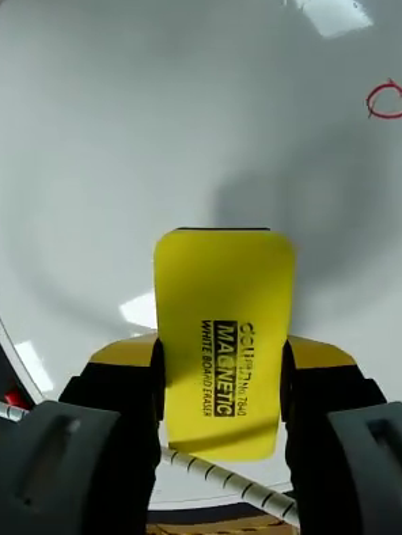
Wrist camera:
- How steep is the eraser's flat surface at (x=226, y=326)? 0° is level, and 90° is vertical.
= 4 degrees
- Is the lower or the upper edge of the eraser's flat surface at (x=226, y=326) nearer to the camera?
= The upper edge
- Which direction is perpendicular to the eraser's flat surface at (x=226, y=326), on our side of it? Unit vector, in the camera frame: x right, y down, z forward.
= (-0.09, 0.14, -0.99)
